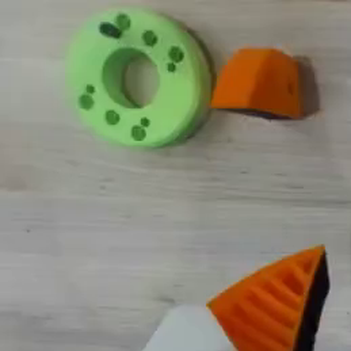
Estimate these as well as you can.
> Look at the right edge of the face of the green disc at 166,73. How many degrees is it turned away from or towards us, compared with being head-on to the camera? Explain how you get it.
Normal (right, down, forward): x=-0.50, y=0.06, z=-0.86
Result: towards us by 30 degrees
